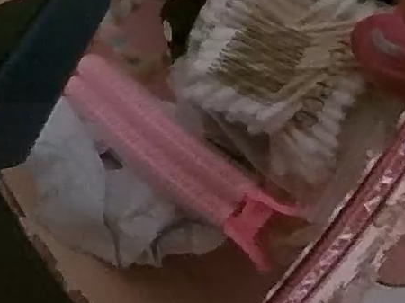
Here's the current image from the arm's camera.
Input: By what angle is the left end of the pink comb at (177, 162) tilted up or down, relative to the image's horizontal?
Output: 39° up.
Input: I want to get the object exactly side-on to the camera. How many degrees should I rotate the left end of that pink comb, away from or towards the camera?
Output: Turn it 14° towards the camera.
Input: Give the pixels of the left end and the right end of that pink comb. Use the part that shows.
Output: (73, 66) and (291, 245)
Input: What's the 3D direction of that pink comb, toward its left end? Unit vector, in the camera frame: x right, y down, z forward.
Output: (-0.75, -0.63, 0.21)
